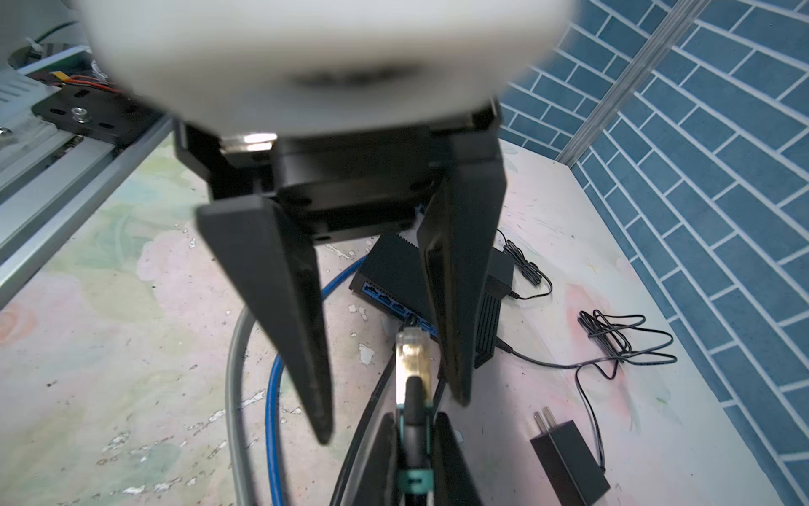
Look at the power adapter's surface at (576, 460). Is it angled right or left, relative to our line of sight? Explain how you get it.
Normal (right, down, forward): [0.34, -0.64, -0.69]
Result: Right.
